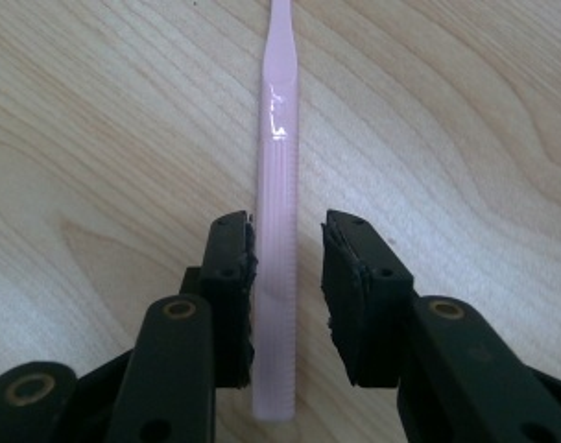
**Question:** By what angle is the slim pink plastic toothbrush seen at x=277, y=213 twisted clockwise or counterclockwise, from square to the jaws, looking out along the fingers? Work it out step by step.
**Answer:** Ends: upper x=281, y=0; lower x=273, y=420
Axis, lower to upper (right, down, forward): [0.02, -0.99, 0.13]
Fingers: [-0.07, -0.30, 0.95]
Result: Clockwise by 1°

